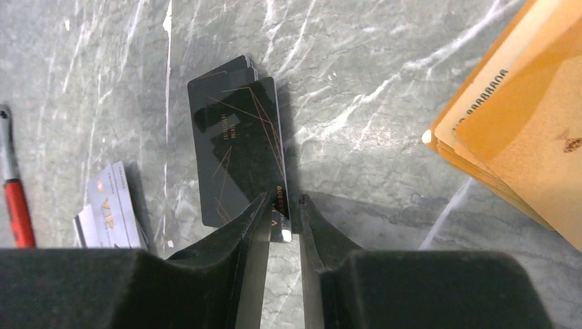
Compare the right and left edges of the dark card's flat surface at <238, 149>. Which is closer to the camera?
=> Right.
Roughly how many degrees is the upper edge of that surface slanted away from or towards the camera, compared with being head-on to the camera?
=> 3° towards.
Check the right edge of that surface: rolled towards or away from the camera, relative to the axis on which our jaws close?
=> Towards.
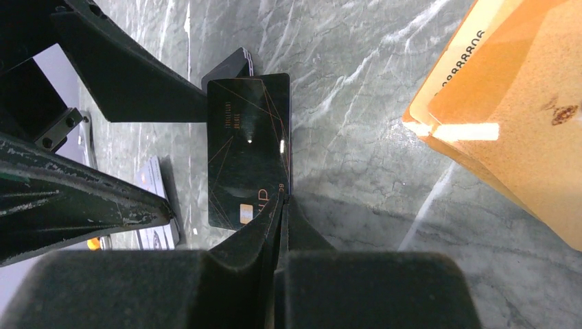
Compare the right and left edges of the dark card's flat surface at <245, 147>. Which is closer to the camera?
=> Right.
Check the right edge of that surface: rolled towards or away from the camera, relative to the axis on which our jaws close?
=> Towards.
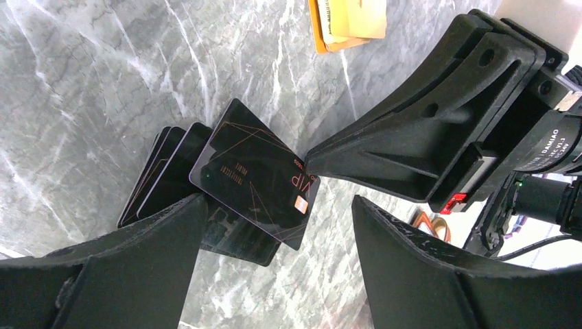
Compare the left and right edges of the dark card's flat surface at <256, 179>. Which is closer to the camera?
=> Left.
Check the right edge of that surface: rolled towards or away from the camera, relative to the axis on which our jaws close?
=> Away.
